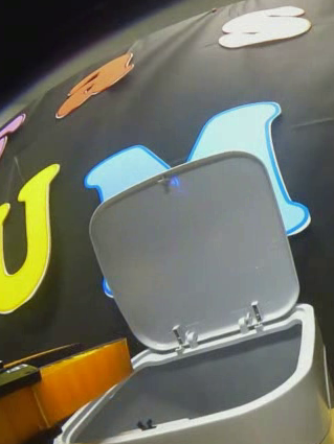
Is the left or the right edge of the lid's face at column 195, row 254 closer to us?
the right edge
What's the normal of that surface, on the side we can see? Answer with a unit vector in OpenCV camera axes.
x=-0.38, y=0.04, z=-0.93
